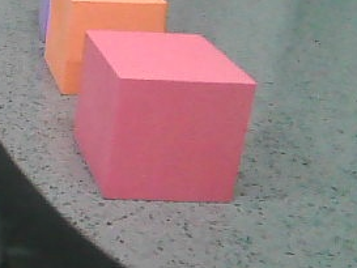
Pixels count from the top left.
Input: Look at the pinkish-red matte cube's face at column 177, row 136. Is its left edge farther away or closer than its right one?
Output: Closer
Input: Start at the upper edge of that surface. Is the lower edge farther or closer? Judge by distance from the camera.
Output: Farther
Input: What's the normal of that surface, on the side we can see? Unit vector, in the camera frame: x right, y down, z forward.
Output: [0.32, 0.48, -0.82]
